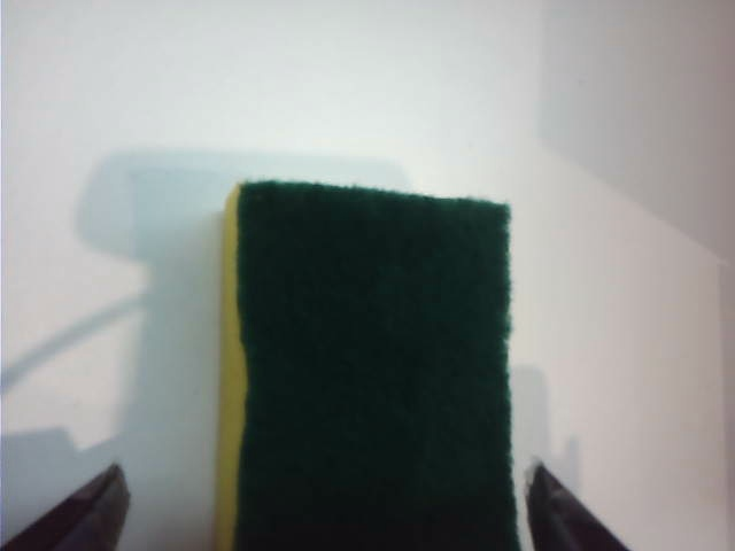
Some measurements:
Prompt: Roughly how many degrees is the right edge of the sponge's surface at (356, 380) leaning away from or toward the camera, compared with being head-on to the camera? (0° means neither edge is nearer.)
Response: 22° away

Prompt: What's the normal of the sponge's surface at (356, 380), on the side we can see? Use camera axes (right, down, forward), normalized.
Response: (0.39, -0.07, -0.92)

